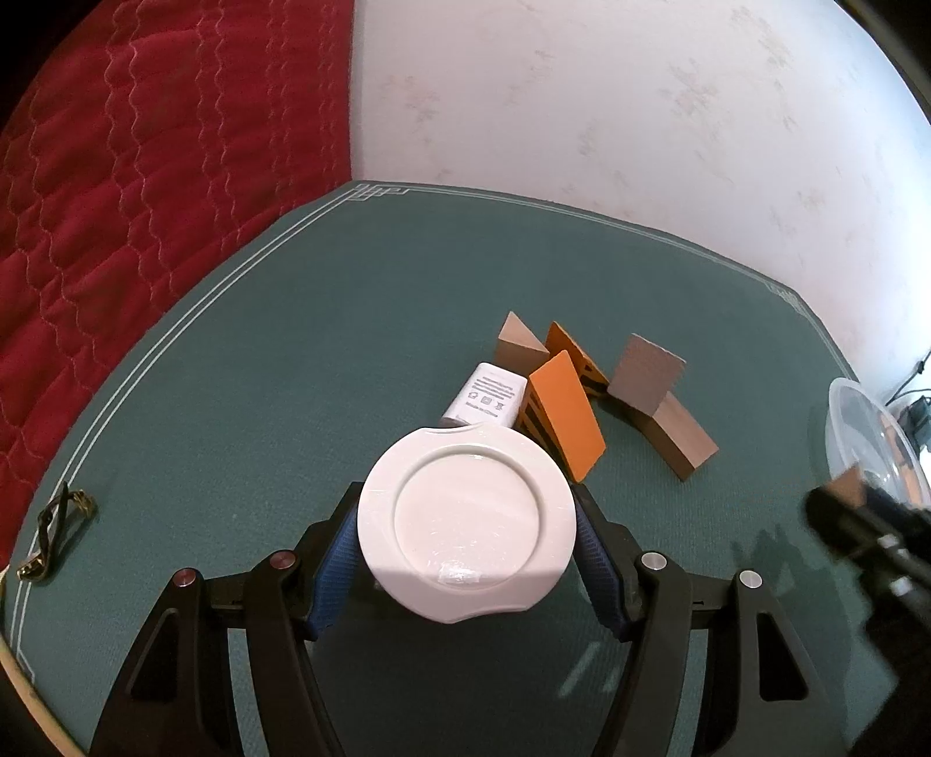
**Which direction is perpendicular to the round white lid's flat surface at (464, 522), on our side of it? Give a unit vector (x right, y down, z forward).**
(0.04, -0.67, -0.74)

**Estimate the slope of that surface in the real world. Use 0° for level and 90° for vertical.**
3°

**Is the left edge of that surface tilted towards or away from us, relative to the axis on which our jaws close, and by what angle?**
Towards by 1°

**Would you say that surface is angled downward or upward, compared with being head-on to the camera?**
Up

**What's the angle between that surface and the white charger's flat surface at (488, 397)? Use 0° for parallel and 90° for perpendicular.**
6°

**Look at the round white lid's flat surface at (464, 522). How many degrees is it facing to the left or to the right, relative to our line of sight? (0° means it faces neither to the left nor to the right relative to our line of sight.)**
Right by 2°

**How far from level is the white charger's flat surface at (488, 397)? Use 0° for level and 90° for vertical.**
2°

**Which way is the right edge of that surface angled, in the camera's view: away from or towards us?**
Away

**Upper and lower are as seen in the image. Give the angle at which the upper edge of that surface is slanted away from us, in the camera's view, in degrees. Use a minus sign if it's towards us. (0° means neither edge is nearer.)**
44

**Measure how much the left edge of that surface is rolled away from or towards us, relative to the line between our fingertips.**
Towards by 5°

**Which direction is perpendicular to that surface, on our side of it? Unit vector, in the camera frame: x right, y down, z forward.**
(0.10, -0.72, -0.69)

